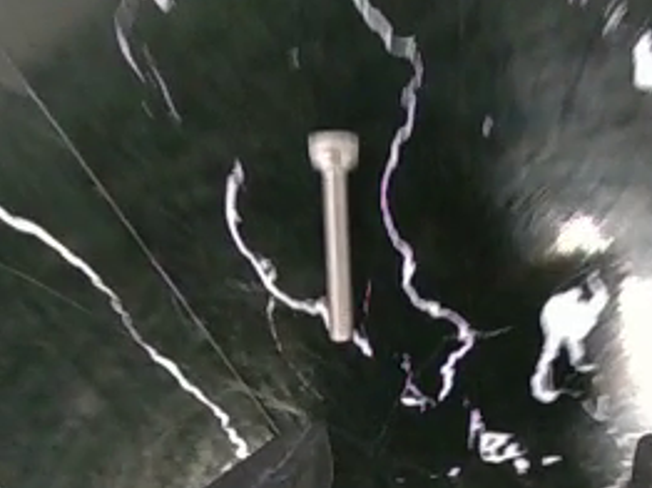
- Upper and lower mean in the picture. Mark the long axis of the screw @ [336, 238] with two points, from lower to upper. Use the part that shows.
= [341, 342] and [331, 132]
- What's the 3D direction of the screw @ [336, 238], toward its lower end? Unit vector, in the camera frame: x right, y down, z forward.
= x=0.04, y=0.99, z=0.09
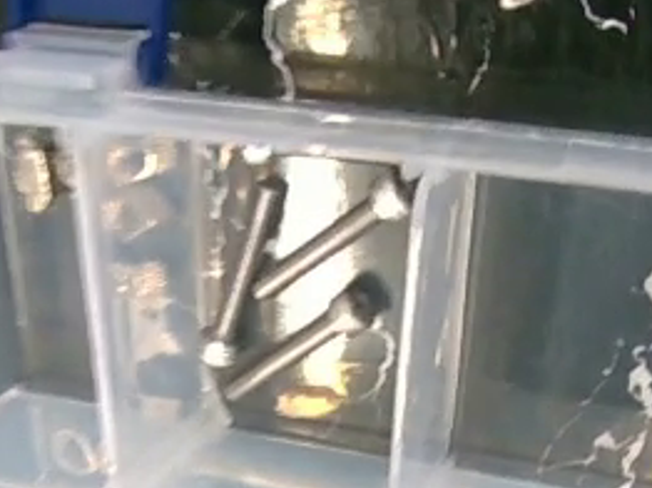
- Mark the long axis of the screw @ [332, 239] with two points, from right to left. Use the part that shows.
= [413, 181] and [253, 296]
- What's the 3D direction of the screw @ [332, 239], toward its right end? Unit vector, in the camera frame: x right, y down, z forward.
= x=0.76, y=-0.52, z=-0.39
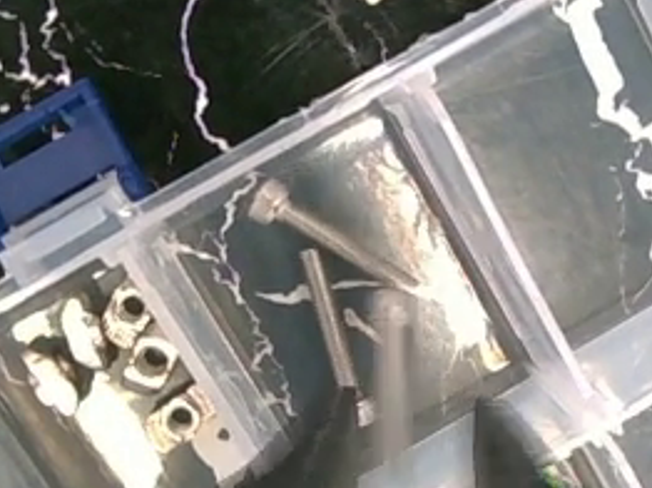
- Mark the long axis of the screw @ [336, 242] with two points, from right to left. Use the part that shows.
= [416, 290] and [254, 193]
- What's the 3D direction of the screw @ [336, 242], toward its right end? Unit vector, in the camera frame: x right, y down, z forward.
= x=0.85, y=0.51, z=0.12
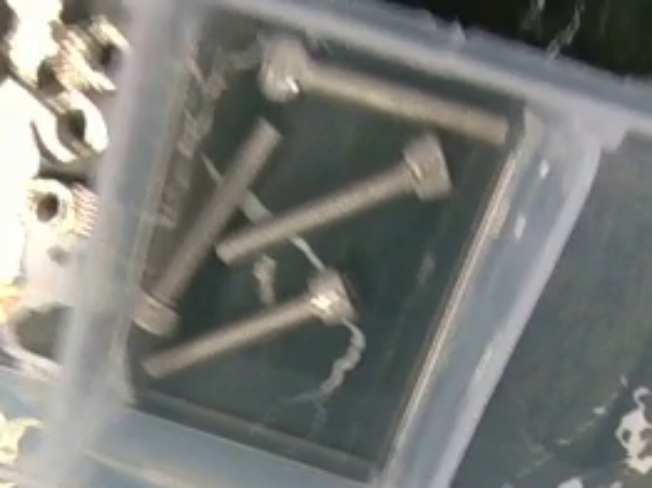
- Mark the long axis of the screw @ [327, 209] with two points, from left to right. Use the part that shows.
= [217, 254] and [445, 162]
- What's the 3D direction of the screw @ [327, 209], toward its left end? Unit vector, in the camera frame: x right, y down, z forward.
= x=-0.94, y=0.33, z=0.11
